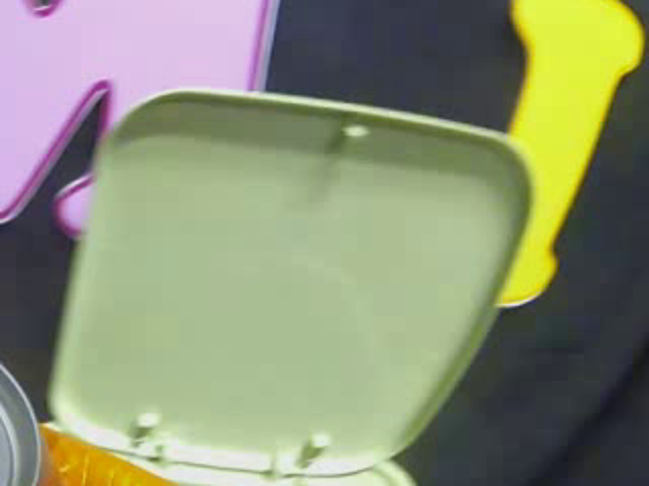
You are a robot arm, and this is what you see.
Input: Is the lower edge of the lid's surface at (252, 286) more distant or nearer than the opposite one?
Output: More distant.
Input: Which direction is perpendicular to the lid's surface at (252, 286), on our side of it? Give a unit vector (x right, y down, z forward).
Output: (0.20, 0.38, -0.90)
